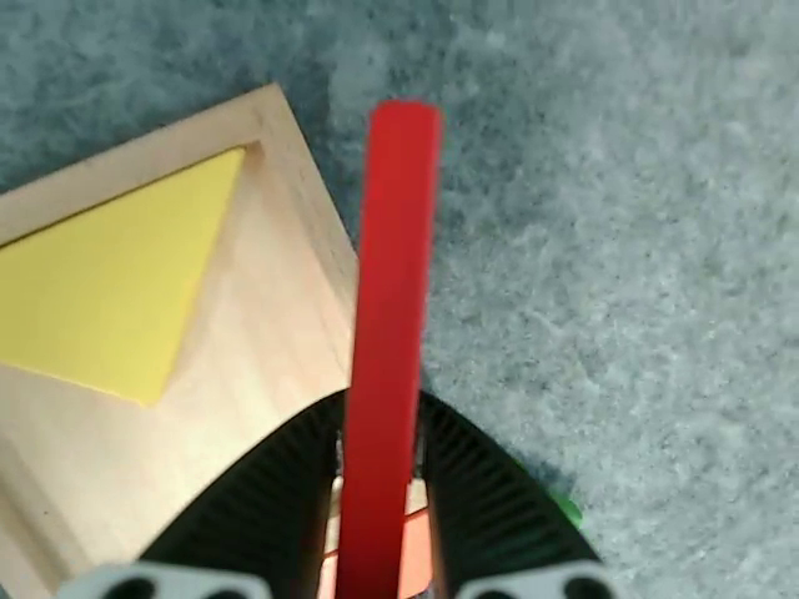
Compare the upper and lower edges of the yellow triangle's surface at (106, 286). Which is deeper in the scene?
lower
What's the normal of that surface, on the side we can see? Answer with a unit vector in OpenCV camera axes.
x=0.14, y=0.18, z=-0.97
